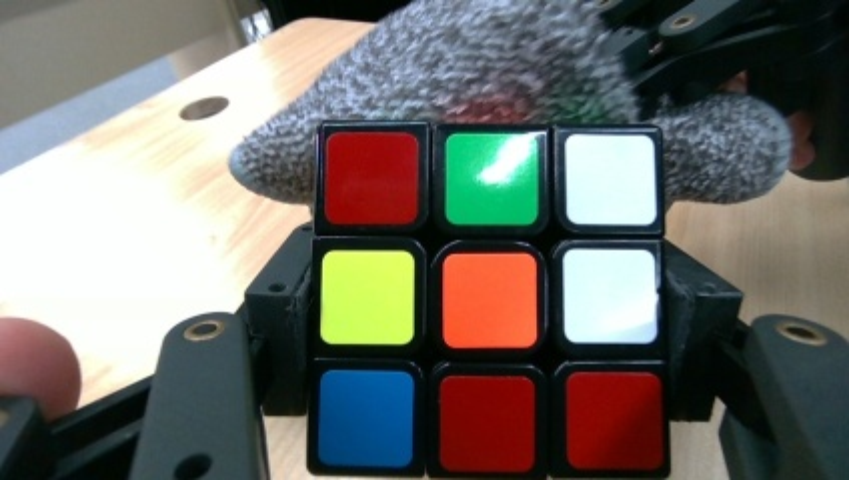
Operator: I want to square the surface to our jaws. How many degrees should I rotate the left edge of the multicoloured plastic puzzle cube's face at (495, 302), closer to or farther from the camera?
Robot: Turn it closer to the camera by 4 deg
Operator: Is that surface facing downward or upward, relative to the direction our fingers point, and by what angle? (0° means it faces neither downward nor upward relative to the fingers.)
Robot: Upward by 21 deg
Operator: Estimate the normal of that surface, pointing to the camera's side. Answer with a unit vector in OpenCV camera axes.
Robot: x=-0.06, y=-0.07, z=-1.00
